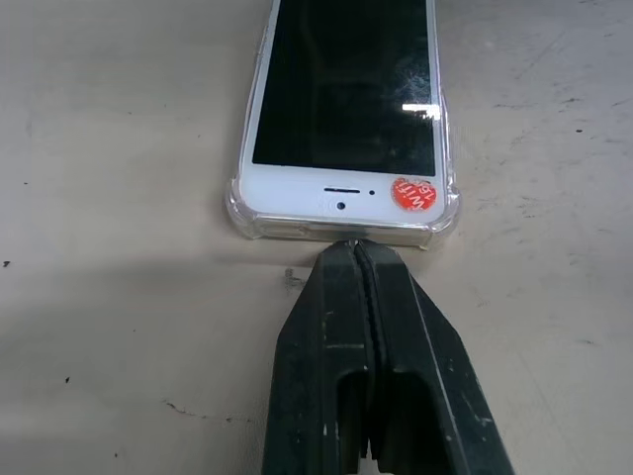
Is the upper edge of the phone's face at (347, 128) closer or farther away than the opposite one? farther away
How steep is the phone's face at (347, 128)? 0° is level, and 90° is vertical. 3°
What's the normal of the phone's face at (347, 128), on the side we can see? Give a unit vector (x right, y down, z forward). x=-0.01, y=-0.41, z=-0.91
